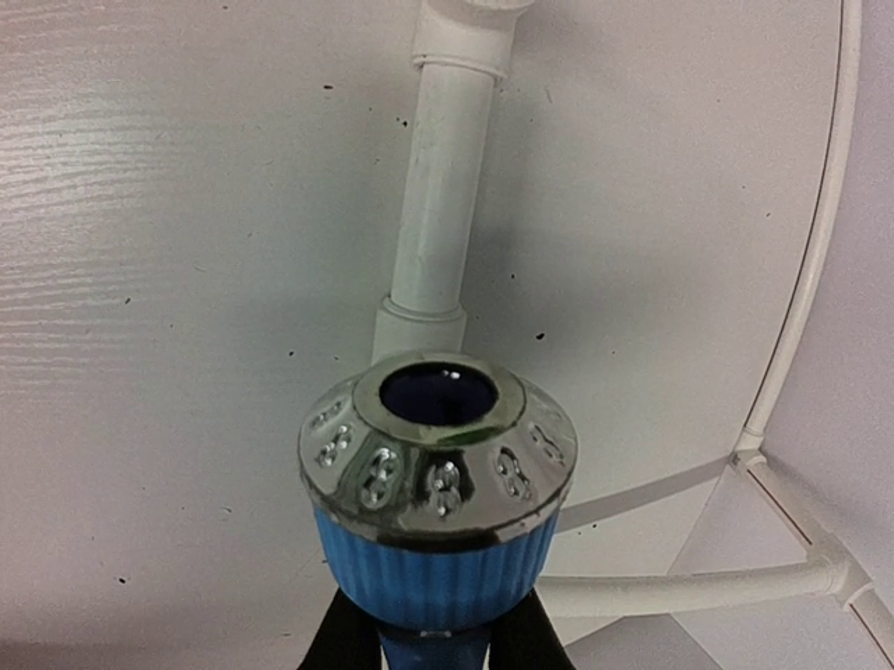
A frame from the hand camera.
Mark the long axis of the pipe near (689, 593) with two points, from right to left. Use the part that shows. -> (841, 568) and (537, 600)
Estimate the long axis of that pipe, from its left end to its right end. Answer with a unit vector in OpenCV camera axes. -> (0.99, 0.14, 0.09)
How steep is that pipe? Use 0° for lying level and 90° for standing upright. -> 24 deg
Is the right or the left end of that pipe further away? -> Right
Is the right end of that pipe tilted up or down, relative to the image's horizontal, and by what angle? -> 6 deg up
